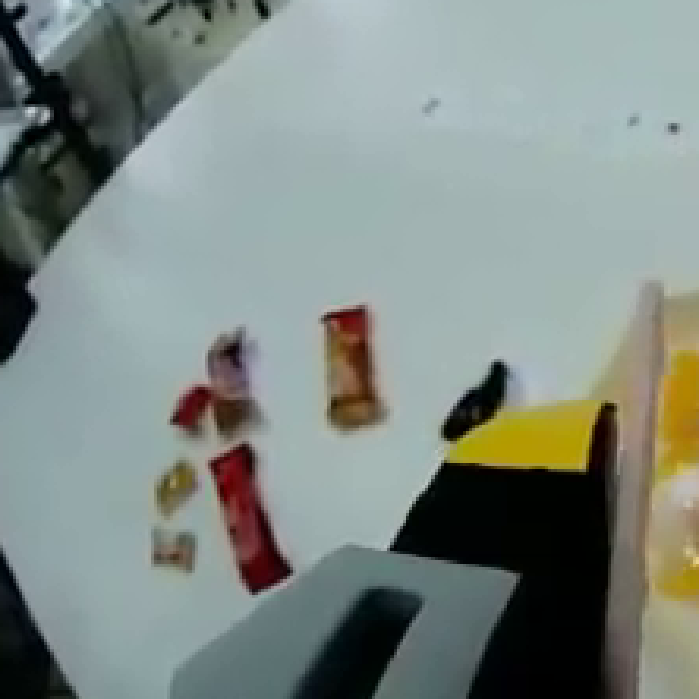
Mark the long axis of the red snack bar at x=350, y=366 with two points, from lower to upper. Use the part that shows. x=356, y=427 and x=346, y=306
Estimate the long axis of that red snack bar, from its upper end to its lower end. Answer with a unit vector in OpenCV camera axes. (0.03, 0.81, -0.59)
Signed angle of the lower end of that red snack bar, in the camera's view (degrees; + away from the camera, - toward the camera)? -35
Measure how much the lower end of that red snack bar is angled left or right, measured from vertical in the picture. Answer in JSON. {"direction": "right", "degrees": 5}
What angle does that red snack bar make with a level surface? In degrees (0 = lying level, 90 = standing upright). 2 degrees
